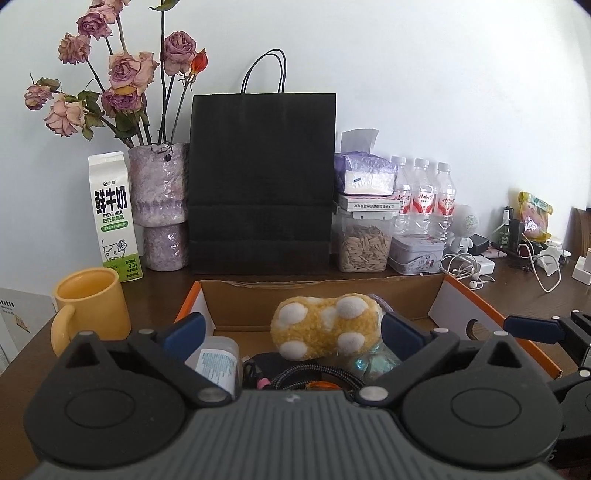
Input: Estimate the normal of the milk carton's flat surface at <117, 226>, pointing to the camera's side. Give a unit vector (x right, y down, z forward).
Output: (0.68, 0.22, -0.70)
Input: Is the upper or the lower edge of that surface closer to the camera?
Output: upper
